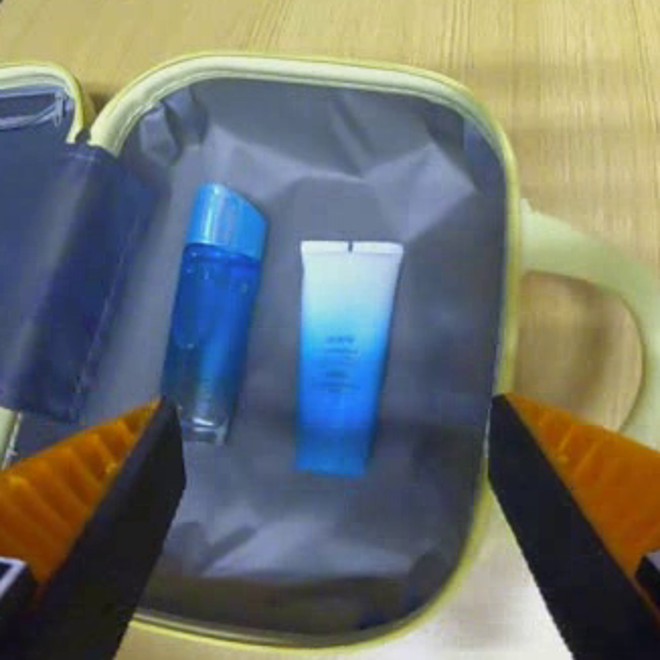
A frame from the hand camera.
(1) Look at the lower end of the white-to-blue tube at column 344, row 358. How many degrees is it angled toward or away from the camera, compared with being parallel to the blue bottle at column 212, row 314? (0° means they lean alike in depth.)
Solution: 4° toward the camera
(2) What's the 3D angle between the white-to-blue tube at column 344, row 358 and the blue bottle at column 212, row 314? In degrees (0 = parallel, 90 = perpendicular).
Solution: 4°
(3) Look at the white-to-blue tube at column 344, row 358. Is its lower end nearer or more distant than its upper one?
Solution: nearer
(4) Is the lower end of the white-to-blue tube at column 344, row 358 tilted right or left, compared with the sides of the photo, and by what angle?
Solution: 7° left
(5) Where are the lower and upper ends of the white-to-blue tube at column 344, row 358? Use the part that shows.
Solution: column 328, row 475 and column 357, row 239
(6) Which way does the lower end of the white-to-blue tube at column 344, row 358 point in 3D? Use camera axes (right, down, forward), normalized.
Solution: (-0.11, 0.96, -0.25)
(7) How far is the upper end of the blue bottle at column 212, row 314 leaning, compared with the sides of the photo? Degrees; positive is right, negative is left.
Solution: 9
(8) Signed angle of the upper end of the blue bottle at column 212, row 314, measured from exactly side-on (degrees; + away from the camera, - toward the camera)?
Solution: 11
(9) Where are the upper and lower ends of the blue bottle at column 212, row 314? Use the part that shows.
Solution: column 233, row 188 and column 194, row 440
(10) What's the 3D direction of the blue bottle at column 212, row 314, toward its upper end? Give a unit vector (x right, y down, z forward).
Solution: (0.08, -0.98, 0.18)
